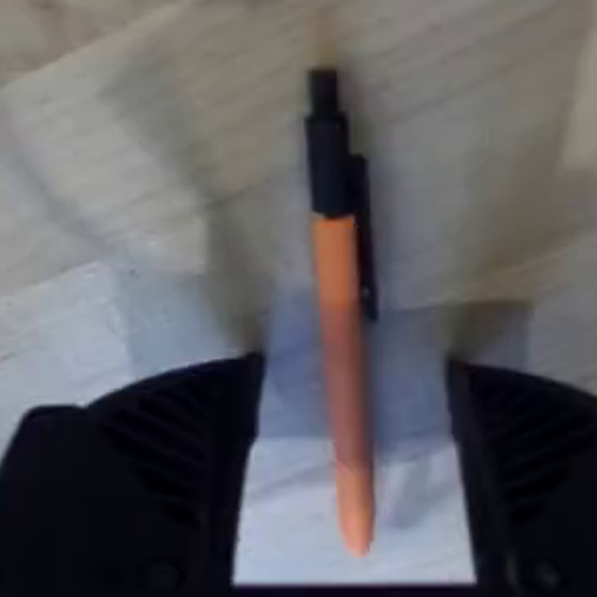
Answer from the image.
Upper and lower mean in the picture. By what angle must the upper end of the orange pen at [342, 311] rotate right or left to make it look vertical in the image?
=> Turn it right by 3°
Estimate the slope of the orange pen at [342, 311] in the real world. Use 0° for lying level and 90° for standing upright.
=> 1°
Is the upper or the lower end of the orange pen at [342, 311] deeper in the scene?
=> The lower end
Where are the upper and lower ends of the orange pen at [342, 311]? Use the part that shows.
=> [329, 68] and [355, 555]
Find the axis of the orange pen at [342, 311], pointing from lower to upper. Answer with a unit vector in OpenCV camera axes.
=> x=-0.07, y=-0.88, z=-0.47
